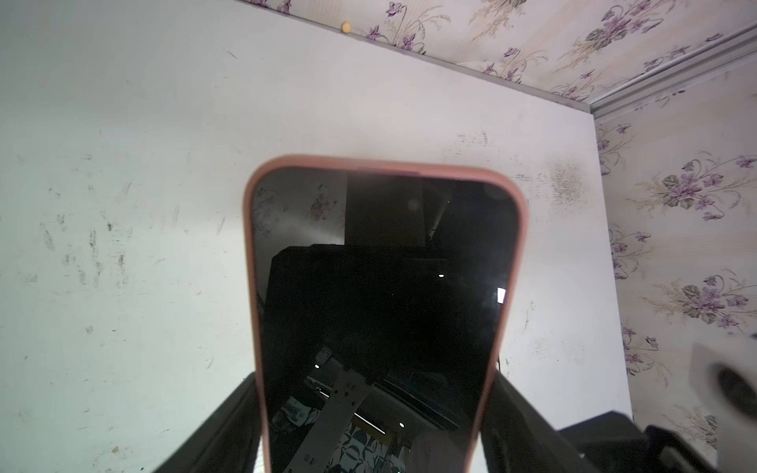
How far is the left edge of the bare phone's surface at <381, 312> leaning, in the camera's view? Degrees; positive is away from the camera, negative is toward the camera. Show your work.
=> Normal (right, down, forward): [0.02, 0.31, -0.95]
Result: -2
